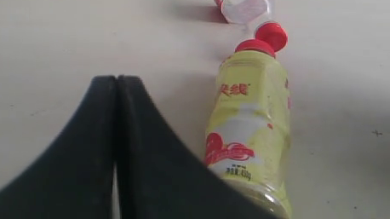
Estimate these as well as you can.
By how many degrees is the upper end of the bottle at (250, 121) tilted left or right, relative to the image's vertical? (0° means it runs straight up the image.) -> right by 3°
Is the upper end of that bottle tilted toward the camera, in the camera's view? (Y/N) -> N
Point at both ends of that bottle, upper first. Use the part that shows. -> (254, 39) and (246, 213)
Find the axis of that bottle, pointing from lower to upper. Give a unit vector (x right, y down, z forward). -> [0.16, -0.66, 0.73]
